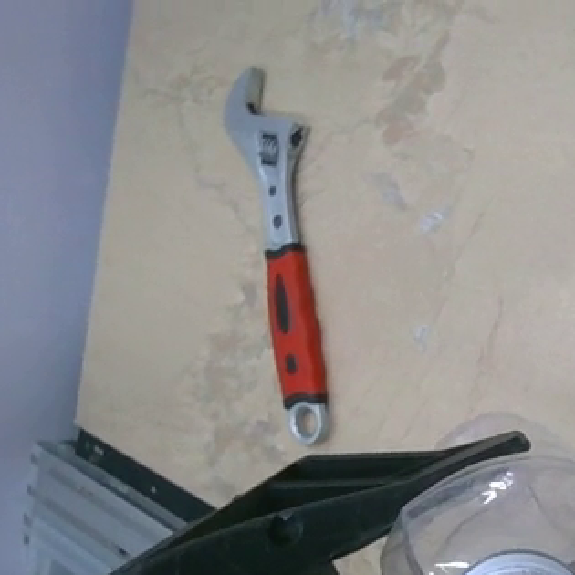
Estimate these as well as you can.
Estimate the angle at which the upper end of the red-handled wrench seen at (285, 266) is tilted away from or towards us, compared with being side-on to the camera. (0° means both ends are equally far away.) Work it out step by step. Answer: Ends: upper (257, 68); lower (311, 444)
Axis, lower to upper (right, down, forward): (-0.11, -0.97, 0.24)
Result: Away from us by 16°.
